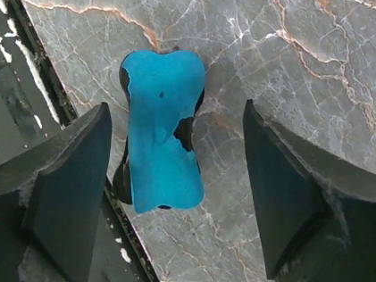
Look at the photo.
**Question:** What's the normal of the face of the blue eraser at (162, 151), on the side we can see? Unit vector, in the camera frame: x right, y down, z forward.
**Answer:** x=0.12, y=0.26, z=-0.96

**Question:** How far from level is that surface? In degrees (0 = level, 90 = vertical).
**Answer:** 3°

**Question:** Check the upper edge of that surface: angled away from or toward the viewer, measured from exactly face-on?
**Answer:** toward

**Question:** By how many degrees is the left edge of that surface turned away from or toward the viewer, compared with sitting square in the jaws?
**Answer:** toward by 6°

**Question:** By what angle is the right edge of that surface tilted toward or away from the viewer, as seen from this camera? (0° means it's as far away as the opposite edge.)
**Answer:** away by 3°

